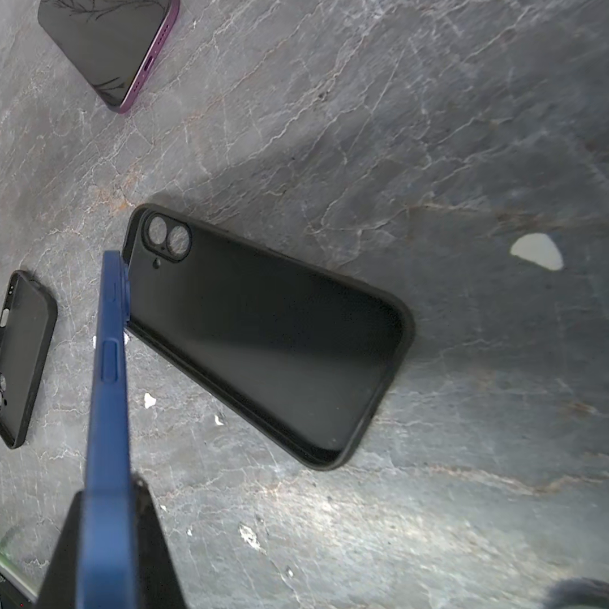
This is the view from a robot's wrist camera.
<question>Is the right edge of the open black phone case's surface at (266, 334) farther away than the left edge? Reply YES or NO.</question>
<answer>NO</answer>
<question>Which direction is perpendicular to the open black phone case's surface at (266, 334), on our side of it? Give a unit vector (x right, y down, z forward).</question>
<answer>(-0.39, 0.04, -0.92)</answer>
